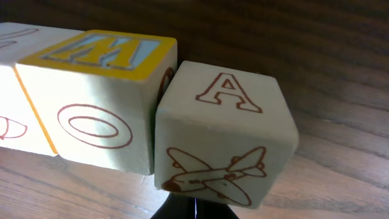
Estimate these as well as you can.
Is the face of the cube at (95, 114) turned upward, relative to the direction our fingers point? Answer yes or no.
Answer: no
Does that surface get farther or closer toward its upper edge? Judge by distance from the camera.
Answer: closer
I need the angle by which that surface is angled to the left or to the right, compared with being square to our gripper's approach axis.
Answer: 7 degrees left
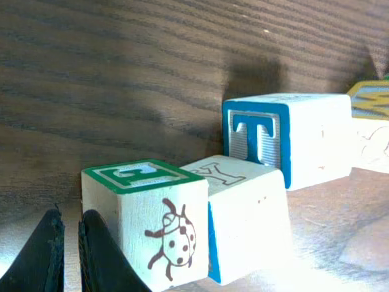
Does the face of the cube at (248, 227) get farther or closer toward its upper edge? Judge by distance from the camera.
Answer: closer
